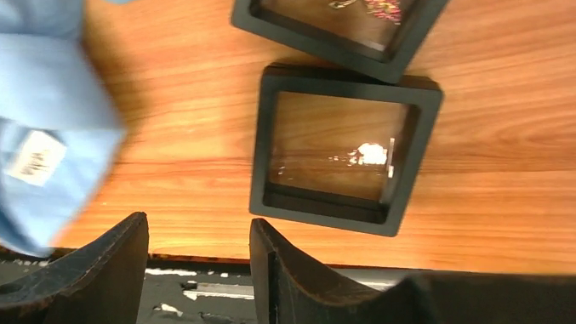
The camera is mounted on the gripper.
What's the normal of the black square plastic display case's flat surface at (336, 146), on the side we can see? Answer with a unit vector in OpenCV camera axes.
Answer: x=-0.11, y=0.42, z=-0.90
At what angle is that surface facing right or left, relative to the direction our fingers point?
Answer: left by 17 degrees
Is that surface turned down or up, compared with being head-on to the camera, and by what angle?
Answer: down by 22 degrees
